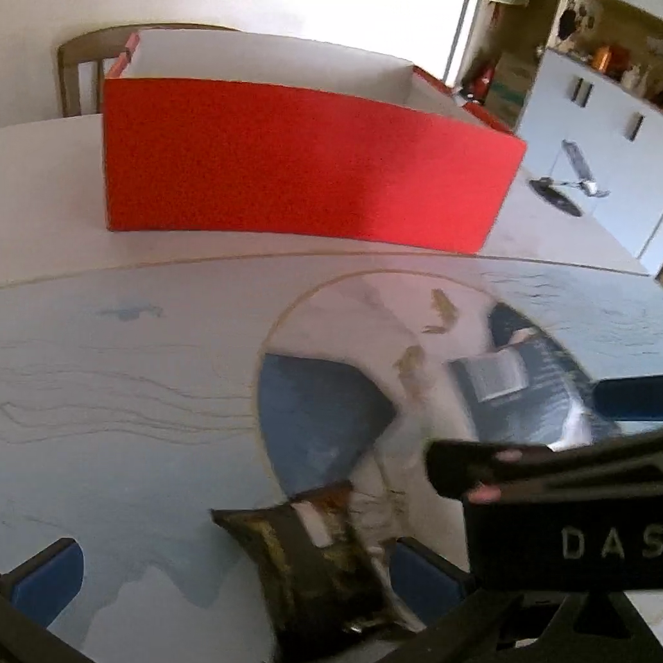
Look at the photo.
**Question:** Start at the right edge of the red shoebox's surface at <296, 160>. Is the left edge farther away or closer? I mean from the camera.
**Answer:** closer

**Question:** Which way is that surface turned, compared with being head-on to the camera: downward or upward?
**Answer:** downward

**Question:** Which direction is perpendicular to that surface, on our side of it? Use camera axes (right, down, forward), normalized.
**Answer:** [0.20, 0.74, -0.64]

